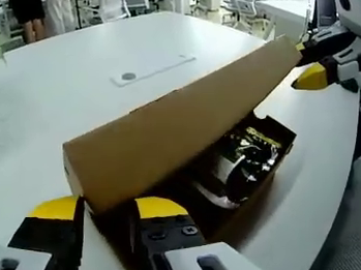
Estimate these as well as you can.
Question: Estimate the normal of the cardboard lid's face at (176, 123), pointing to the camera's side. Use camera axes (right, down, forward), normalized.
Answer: (0.38, -0.46, -0.81)

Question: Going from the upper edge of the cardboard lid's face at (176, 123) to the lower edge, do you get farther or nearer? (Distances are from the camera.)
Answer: Nearer.

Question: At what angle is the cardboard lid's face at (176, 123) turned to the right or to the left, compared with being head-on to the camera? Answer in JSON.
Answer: {"direction": "right", "degrees": 25}

